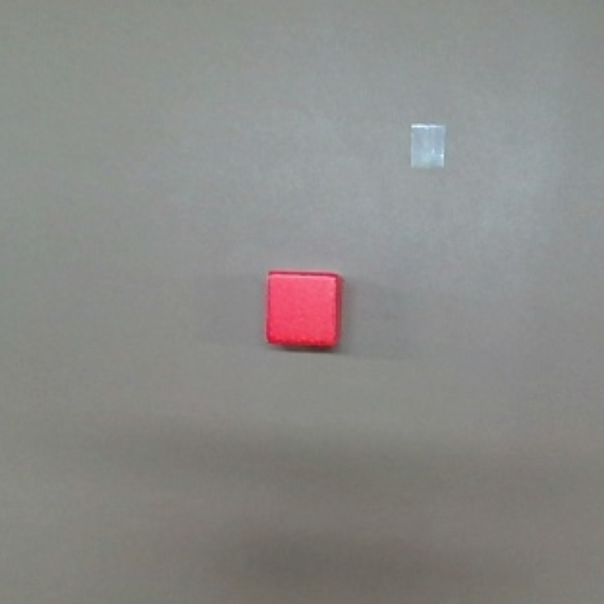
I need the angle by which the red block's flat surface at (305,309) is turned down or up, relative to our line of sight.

Down by 4 deg

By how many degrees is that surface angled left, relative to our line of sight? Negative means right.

8

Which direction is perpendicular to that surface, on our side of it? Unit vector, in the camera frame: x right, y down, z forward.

[-0.14, 0.06, -0.99]

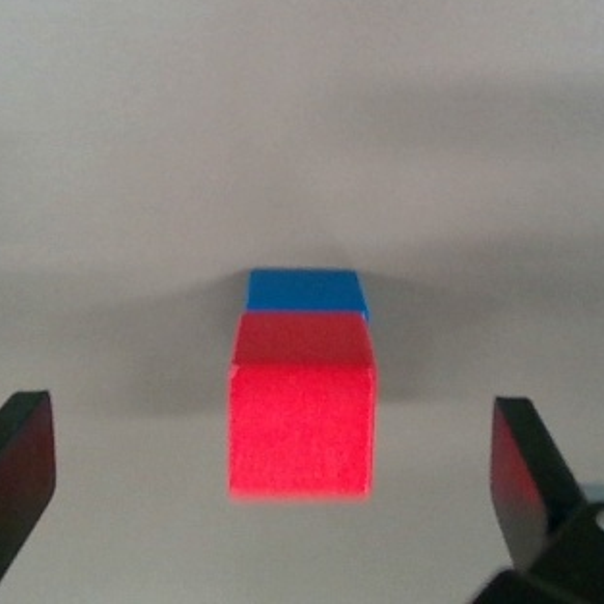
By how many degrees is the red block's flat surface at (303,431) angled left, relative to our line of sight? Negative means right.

-1

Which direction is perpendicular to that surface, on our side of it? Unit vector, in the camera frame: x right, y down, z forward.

[0.02, 0.32, -0.95]

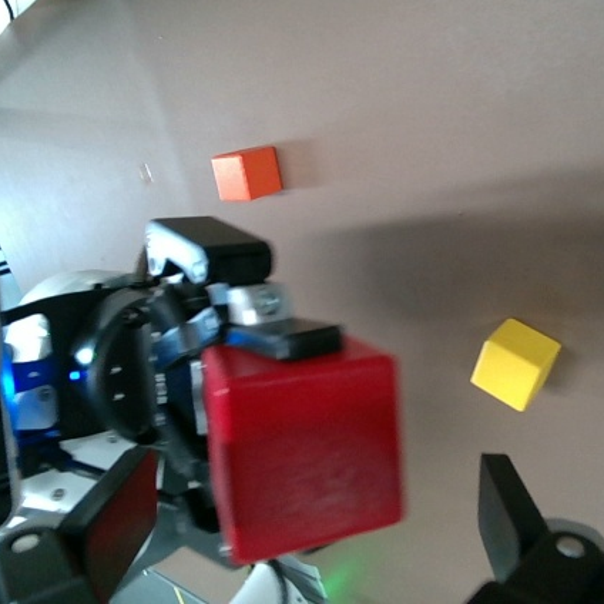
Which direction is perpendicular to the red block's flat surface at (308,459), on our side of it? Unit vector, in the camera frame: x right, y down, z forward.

[0.23, 0.10, -0.97]

